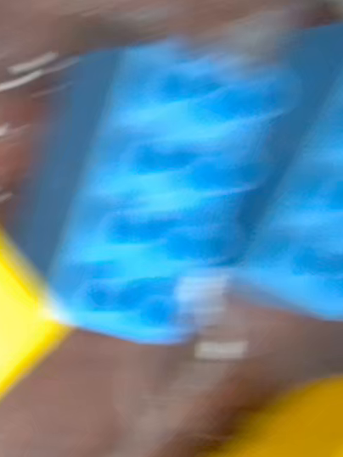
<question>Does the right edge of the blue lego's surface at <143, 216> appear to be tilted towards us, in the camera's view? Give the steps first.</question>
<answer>Normal (right, down, forward): x=0.74, y=0.10, z=-0.67
Result: No</answer>
